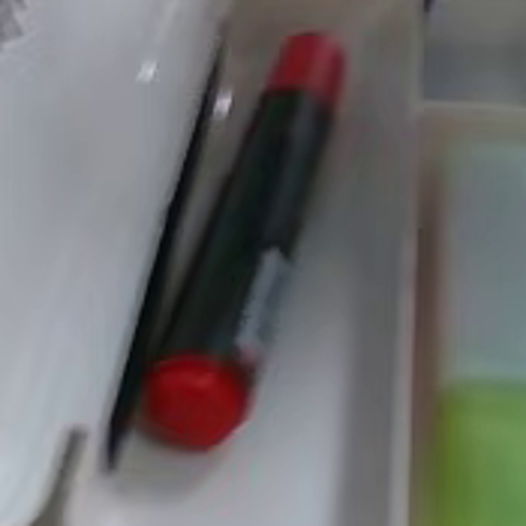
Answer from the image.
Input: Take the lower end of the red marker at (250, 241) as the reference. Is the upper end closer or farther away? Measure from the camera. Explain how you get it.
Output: Ends: upper (316, 32); lower (185, 447)
Axis, lower to upper (right, down, forward): x=0.19, y=-0.63, z=0.75
Result: Farther away
